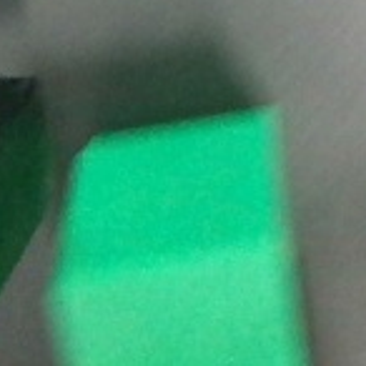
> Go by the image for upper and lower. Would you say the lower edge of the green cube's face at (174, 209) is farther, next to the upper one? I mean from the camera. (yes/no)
no
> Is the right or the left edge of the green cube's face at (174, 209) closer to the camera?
the right edge
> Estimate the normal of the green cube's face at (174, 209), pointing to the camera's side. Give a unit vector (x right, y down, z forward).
x=-0.14, y=-0.82, z=-0.56
